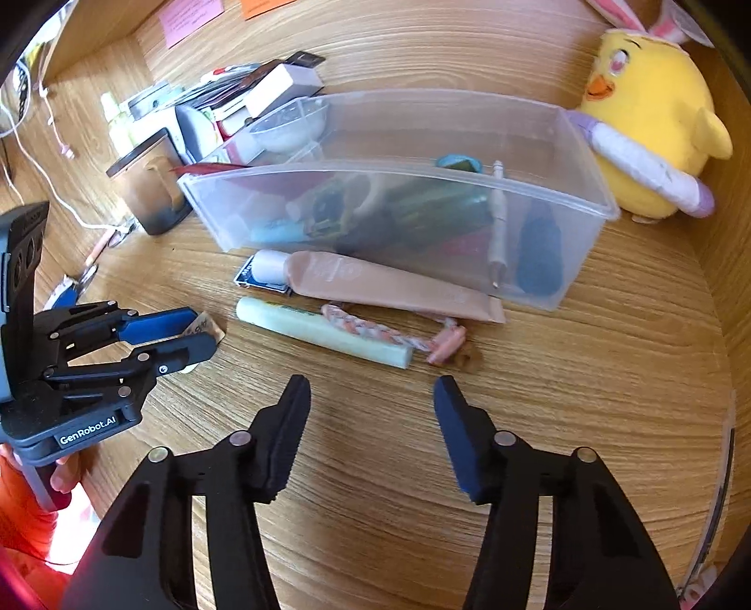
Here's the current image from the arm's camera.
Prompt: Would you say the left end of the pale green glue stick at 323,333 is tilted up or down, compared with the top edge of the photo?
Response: up

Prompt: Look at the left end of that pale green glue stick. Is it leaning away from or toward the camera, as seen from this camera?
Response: away

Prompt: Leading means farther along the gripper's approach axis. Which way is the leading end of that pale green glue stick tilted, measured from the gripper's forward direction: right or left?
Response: left

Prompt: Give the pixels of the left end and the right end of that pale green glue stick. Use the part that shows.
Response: 238,302 and 409,362

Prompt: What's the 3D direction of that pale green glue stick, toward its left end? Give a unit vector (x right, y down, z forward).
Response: (-0.91, -0.26, 0.32)

